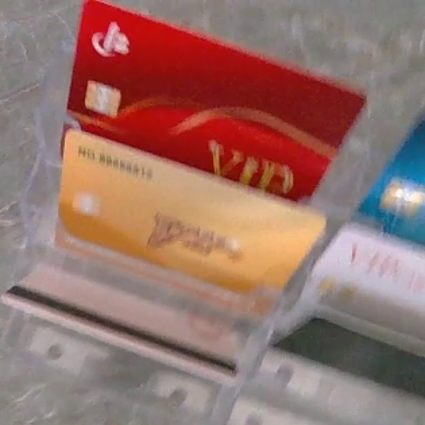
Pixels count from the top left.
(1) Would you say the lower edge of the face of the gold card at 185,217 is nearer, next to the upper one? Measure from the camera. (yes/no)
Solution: No.
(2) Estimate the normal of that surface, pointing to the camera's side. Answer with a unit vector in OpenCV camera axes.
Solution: [-0.19, 0.64, -0.75]
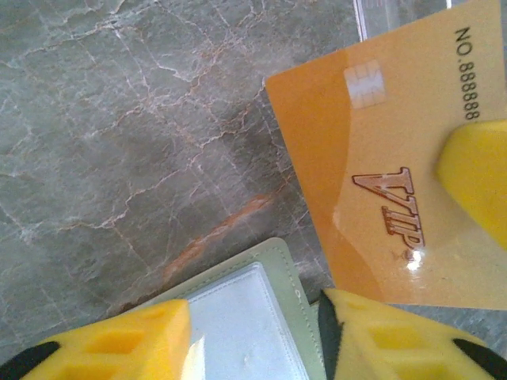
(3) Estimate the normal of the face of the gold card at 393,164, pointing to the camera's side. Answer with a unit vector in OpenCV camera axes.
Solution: [-0.41, 0.46, -0.79]
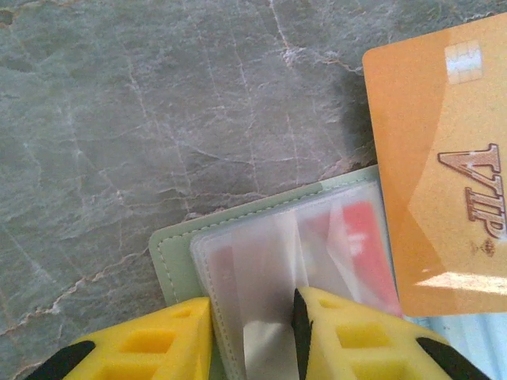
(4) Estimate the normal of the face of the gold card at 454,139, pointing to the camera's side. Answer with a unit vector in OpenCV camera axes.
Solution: [-0.25, 0.14, -0.96]
